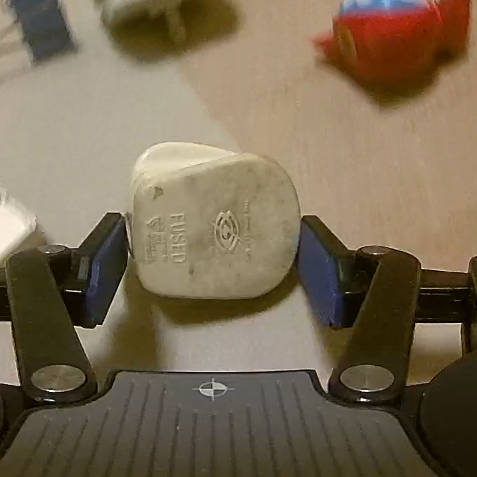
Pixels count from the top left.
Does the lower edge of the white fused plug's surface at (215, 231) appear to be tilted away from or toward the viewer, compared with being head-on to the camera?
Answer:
away
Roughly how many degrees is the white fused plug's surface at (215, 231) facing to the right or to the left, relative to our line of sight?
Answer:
5 deg right
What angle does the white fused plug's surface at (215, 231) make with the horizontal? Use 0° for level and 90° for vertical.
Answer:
47 deg
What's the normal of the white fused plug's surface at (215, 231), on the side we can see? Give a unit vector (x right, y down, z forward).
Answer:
x=0.12, y=0.30, z=-0.95
